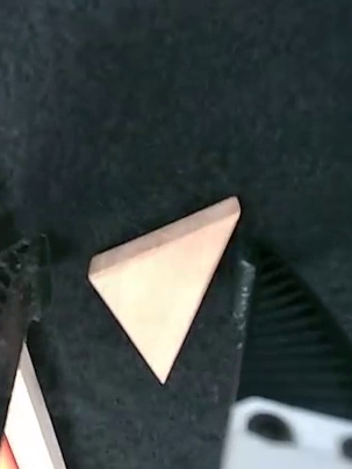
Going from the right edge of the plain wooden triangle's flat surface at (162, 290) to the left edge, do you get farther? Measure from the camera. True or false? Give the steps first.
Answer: Normal (right, down, forward): [0.17, 0.58, -0.80]
Result: false
